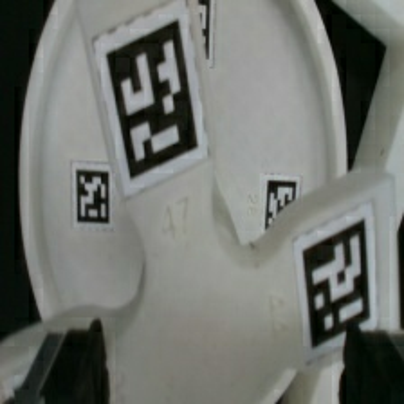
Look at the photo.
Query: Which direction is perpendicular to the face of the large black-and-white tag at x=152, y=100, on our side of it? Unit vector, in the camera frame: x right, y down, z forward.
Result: [0.06, 0.26, -0.96]
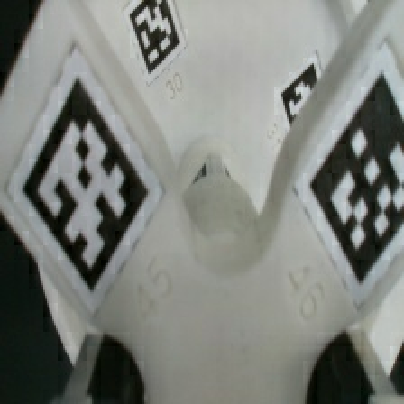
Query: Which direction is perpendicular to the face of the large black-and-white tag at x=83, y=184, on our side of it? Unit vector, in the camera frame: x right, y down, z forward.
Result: [0.01, 0.36, -0.93]
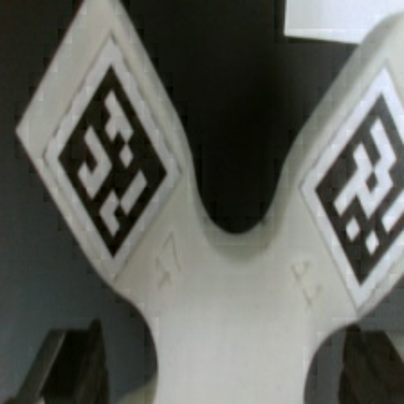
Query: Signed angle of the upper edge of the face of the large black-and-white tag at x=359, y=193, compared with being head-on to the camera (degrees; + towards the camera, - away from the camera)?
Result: 13
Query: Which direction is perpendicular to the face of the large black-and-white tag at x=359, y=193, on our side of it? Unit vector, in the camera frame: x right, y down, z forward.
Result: [-0.03, 0.21, -0.98]
